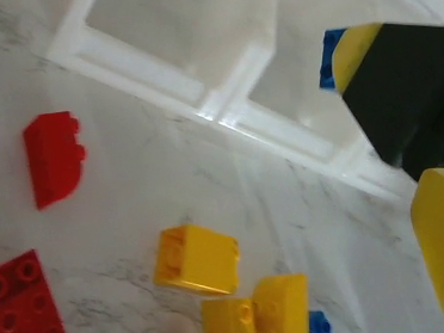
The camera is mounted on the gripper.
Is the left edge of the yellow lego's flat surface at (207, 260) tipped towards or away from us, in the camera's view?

towards

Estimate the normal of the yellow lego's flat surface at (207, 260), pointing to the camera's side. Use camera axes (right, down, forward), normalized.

[0.58, -0.23, -0.79]

